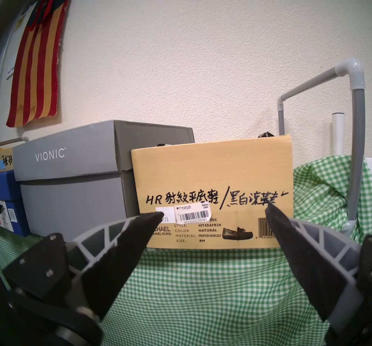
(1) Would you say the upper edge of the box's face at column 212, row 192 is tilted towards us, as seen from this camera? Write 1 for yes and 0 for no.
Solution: 1
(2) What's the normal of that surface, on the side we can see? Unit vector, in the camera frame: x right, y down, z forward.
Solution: x=-0.24, y=0.14, z=-0.96
